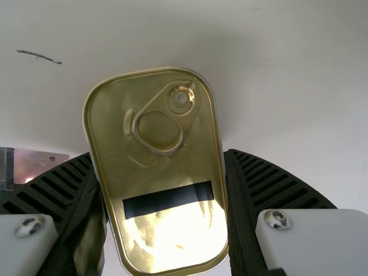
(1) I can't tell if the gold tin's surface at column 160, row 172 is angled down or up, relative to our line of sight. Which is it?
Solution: Down.
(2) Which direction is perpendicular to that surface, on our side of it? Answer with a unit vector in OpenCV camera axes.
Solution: x=0.11, y=0.13, z=-0.99
